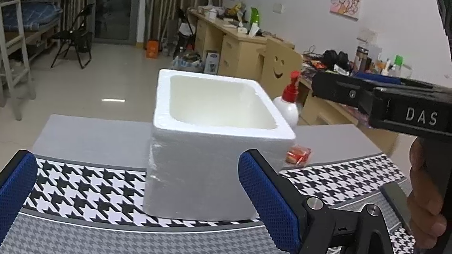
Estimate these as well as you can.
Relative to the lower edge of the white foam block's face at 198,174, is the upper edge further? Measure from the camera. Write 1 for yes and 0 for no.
0
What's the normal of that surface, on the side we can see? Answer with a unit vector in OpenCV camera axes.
x=0.19, y=0.55, z=-0.81
